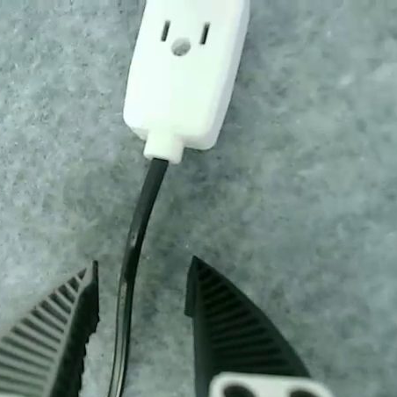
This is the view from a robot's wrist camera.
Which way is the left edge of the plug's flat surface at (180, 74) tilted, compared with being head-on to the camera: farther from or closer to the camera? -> Farther from the camera.
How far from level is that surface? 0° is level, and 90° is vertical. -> 2 degrees.
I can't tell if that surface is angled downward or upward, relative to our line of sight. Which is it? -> Upward.
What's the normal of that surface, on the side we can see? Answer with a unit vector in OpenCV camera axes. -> [-0.15, -0.11, -0.98]
